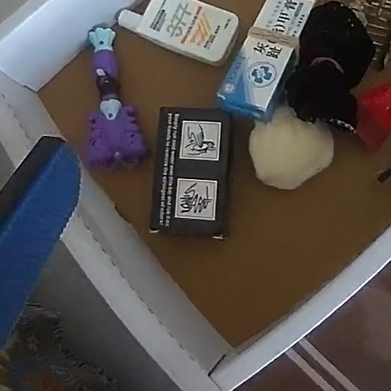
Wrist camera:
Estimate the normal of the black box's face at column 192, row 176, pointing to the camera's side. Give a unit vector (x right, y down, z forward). [-0.19, -0.11, -0.98]
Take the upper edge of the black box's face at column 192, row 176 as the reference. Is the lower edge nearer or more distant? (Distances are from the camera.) Nearer.
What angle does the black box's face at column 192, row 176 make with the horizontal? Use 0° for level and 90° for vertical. 1 degree.
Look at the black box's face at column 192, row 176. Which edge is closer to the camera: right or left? Right.
